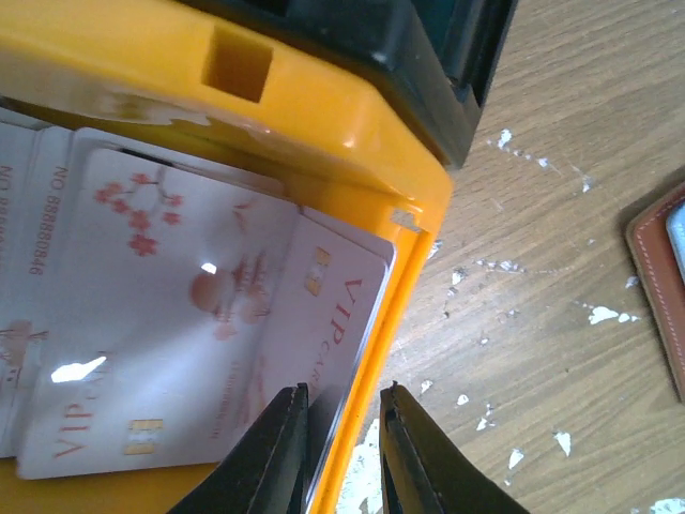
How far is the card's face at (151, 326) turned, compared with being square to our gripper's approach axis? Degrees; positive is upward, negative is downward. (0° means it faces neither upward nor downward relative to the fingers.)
13

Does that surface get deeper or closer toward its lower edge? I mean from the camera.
Deeper

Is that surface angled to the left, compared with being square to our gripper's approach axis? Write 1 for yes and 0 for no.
0

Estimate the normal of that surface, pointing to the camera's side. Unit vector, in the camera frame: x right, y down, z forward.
(0.38, 0.18, -0.90)

